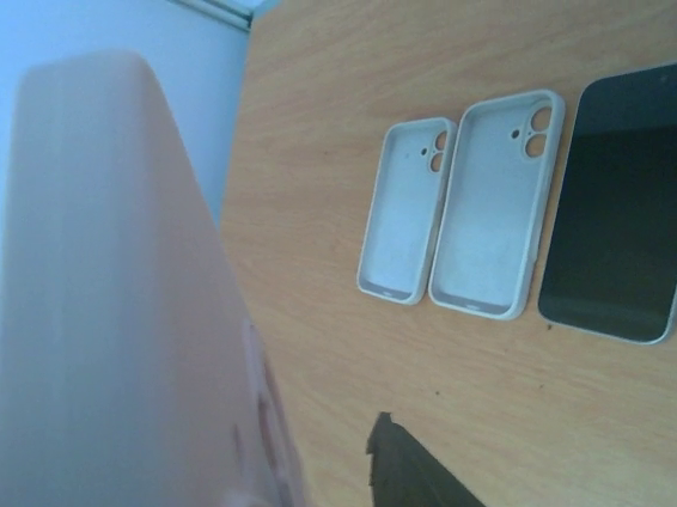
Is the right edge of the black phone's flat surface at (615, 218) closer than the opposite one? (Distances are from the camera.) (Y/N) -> Y
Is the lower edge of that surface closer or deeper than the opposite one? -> closer
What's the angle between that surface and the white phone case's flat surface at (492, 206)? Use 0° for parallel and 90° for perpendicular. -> 2 degrees
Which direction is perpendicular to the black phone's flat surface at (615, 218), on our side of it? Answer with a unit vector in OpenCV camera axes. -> x=-0.79, y=-0.13, z=-0.59
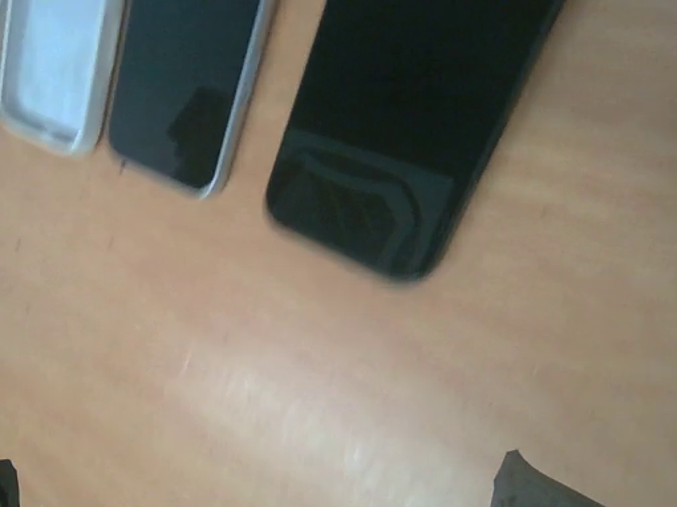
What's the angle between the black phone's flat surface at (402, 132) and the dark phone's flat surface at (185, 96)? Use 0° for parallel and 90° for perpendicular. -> 0 degrees
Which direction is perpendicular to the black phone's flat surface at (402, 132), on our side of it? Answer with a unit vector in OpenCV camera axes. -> x=-0.44, y=0.05, z=-0.90
